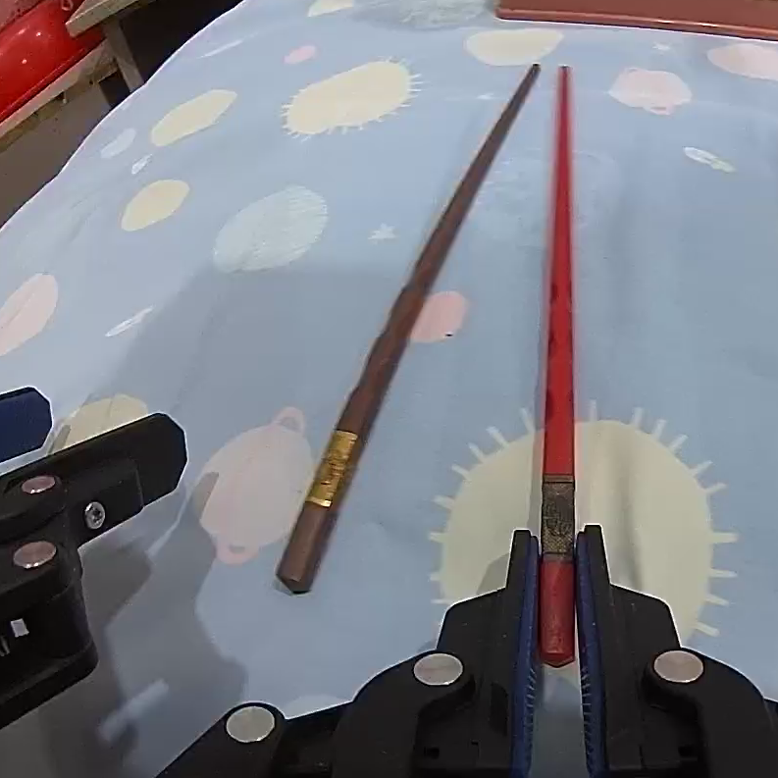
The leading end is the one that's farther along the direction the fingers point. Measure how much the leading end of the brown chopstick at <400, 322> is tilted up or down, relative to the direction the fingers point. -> 41 degrees up
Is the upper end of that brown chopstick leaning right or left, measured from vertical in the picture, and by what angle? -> 25 degrees right
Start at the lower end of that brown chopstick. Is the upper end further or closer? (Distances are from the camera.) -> further
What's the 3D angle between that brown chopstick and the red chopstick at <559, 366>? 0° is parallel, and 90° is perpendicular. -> 11 degrees
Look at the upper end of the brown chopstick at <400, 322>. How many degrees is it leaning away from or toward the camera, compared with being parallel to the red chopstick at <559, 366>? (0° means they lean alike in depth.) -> 5 degrees toward the camera
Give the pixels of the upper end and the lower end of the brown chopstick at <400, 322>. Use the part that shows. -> <537, 65> and <289, 591>
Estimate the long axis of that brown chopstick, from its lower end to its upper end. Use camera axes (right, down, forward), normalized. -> (0.35, -0.80, 0.49)
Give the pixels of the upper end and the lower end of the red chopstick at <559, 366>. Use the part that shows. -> <564, 67> and <555, 666>
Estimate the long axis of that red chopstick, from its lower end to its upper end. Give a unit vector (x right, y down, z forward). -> (0.17, -0.81, 0.57)
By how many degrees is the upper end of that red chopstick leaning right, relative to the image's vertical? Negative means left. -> 1
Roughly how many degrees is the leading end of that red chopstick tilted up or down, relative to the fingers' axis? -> 40 degrees up
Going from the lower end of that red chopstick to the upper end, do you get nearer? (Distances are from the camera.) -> no
